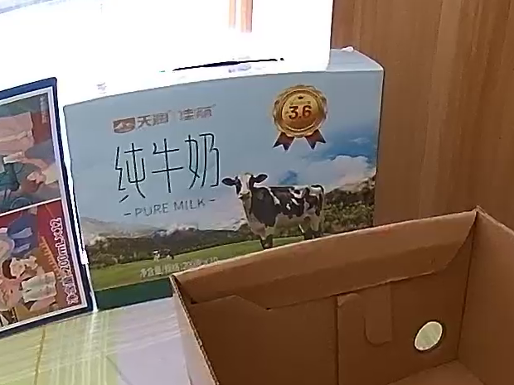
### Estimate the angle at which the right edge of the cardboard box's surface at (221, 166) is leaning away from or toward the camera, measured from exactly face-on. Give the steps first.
Normal (right, down, forward): (0.10, 0.33, -0.94)
Result: away by 3 degrees

